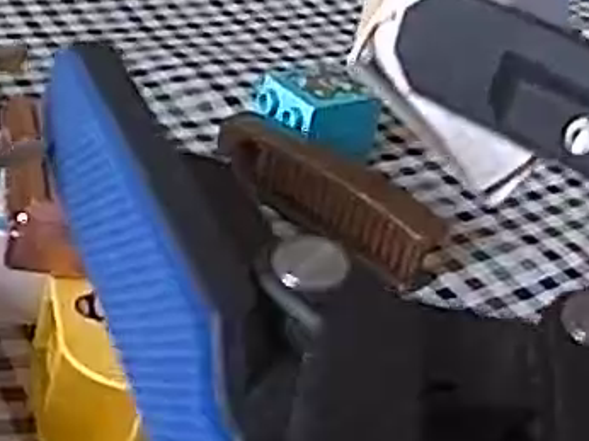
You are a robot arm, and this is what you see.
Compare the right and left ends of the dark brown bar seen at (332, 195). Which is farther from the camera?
The left end.
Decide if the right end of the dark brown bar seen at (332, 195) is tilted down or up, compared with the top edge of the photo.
Down.
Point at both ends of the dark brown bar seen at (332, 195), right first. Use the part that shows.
(442, 261) and (220, 128)
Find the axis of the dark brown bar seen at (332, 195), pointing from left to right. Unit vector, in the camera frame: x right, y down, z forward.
x=0.73, y=0.48, z=-0.49
